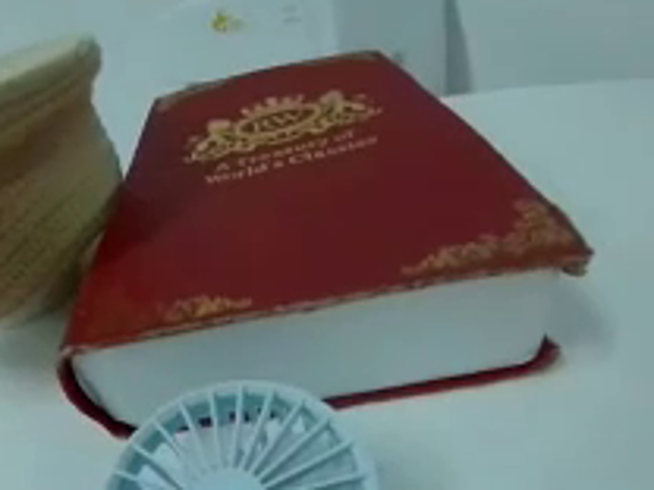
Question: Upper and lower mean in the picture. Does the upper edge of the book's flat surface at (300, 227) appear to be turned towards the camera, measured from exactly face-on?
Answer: No

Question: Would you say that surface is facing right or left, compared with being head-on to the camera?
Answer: Left

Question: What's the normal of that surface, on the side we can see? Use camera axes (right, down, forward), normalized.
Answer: [-0.11, -0.80, -0.58]

